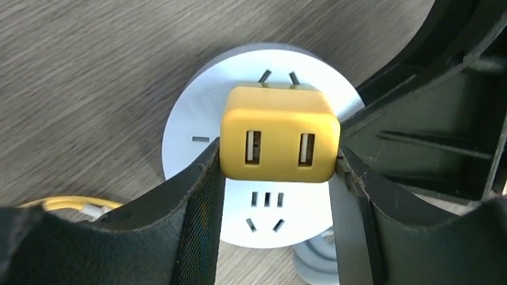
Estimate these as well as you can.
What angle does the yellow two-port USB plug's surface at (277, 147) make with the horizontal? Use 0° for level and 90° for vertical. 32°.
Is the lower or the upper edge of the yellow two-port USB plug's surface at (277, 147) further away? The lower edge.
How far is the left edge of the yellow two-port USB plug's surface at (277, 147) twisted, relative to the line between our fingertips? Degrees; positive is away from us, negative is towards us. -2
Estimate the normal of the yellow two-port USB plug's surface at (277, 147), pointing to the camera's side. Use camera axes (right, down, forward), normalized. (-0.05, 0.44, -0.90)
